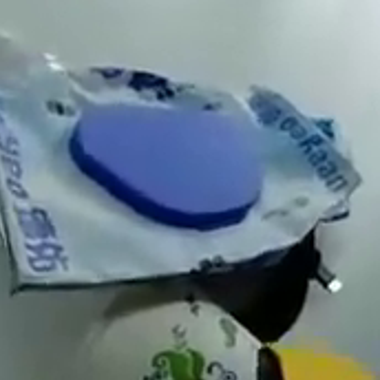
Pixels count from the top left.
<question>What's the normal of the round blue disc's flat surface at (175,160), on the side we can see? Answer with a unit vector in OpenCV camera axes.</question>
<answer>[0.45, -0.65, -0.61]</answer>
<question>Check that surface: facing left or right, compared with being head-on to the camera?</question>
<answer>right</answer>
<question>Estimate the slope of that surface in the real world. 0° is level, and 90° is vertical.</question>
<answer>13 degrees</answer>
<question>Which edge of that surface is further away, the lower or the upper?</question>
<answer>upper</answer>
